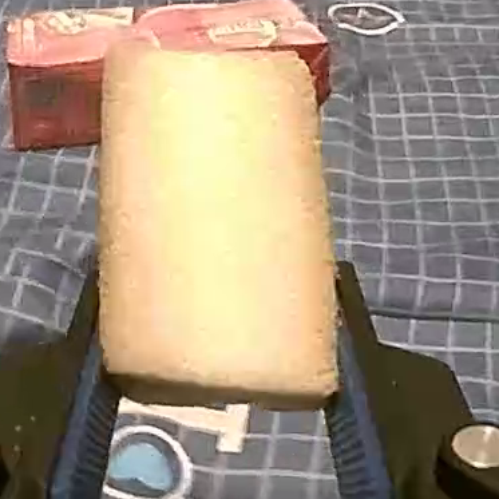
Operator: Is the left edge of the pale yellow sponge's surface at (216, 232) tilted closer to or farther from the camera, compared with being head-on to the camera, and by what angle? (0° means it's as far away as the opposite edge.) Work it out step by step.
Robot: Normal (right, down, forward): (0.04, -0.37, -0.93)
Result: 0°
